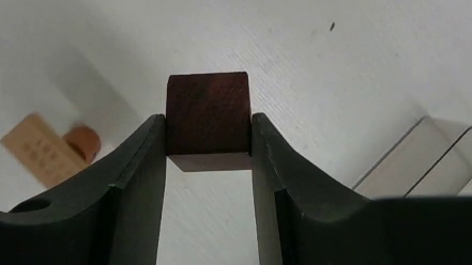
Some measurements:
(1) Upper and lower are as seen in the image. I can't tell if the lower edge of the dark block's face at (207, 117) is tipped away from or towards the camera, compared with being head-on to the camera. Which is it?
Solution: towards
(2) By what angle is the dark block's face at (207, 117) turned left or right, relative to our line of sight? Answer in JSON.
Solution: {"direction": "left", "degrees": 6}
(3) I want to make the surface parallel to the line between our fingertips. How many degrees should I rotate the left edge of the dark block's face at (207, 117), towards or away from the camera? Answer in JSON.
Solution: {"turn": "towards", "degrees": 3}
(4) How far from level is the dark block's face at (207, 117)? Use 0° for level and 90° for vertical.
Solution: 23°
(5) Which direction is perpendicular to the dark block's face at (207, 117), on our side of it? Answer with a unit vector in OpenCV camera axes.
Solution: x=-0.04, y=-0.18, z=-0.98
